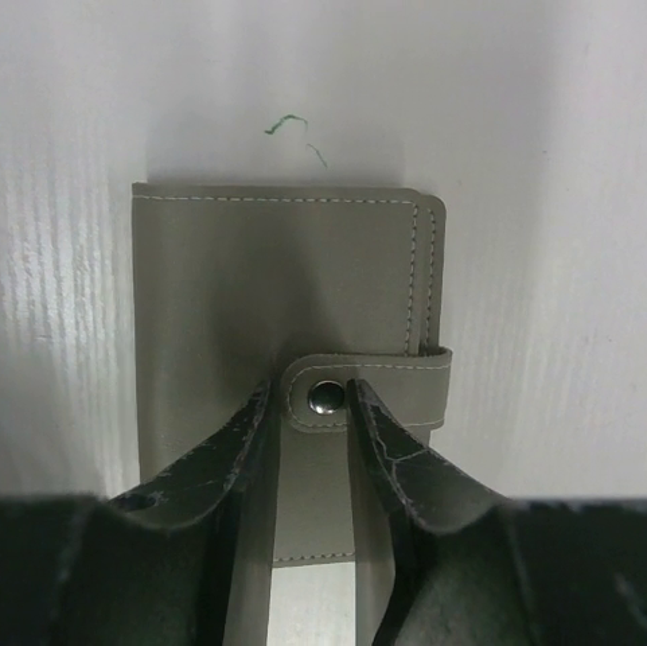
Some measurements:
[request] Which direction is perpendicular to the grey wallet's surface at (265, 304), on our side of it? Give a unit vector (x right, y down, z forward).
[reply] x=0.10, y=0.19, z=-0.98
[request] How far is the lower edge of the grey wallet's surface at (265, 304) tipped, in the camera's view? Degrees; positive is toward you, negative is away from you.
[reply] -9
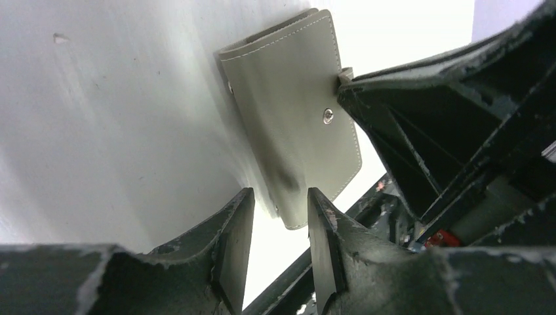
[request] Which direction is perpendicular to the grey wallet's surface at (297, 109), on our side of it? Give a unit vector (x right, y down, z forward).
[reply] x=0.65, y=0.21, z=-0.73
